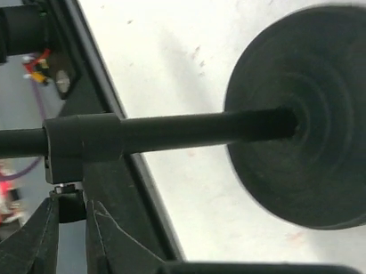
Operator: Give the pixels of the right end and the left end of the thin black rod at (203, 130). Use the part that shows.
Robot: (297, 122) and (122, 137)
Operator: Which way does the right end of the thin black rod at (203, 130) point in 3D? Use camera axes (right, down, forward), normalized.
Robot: x=0.80, y=-0.06, z=0.60
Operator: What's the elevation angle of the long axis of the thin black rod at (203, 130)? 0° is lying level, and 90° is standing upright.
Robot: 81°
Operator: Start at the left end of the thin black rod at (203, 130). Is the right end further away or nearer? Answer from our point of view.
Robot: further away
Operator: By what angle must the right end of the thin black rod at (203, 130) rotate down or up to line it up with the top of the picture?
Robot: turn it down by 5°
